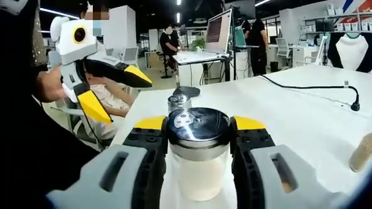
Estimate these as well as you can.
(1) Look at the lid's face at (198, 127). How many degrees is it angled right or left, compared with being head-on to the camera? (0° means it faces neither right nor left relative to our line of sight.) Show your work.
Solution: Normal (right, down, forward): x=0.00, y=-0.86, z=-0.51
Result: right by 3°
